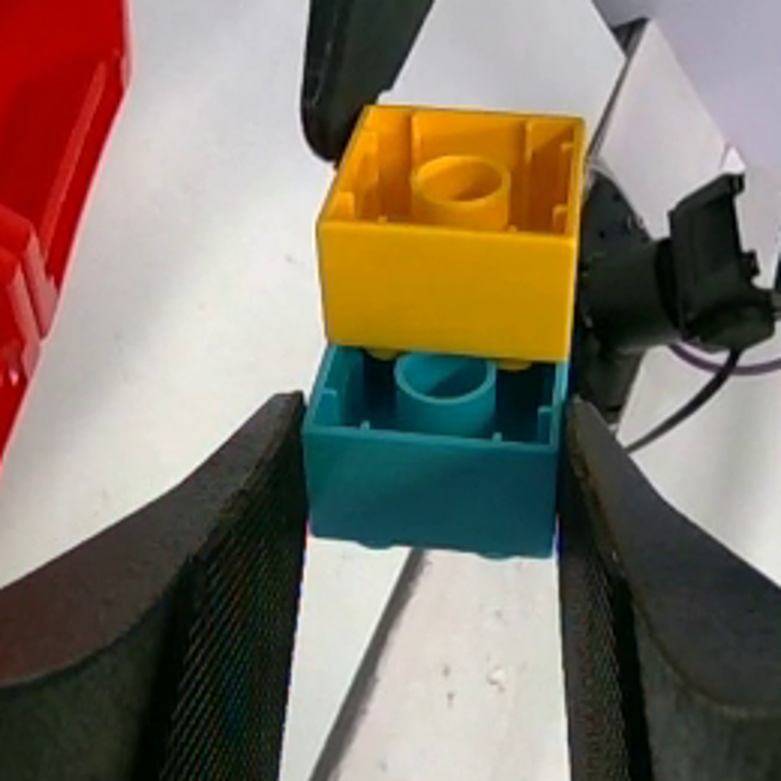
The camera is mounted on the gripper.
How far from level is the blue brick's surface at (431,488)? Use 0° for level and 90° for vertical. 71 deg.
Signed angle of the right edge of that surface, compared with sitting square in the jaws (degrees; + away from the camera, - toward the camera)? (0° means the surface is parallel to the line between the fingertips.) -3
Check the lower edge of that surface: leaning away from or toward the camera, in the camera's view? Away from the camera.
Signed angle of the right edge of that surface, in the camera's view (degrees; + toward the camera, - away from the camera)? 7
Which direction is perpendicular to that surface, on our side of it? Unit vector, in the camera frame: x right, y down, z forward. [-0.12, 0.57, -0.81]
